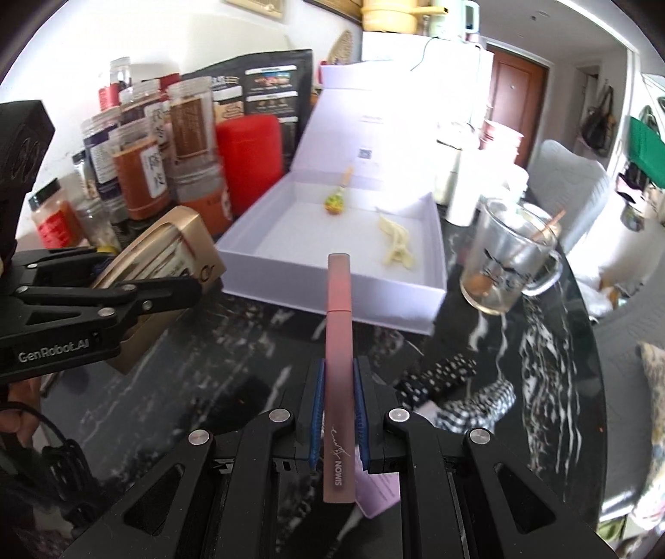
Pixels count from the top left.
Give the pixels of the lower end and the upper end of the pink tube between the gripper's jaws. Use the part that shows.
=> column 338, row 502 and column 339, row 254
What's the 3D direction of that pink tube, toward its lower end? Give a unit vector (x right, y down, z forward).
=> [-0.02, 0.78, -0.62]
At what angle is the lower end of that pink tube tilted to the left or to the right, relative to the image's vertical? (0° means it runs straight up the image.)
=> 0°.
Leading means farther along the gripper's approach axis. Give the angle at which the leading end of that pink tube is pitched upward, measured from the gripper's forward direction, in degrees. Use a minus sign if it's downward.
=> 40
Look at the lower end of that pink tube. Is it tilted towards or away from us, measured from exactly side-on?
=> Towards.
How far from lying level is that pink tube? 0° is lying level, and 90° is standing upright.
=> 8°.
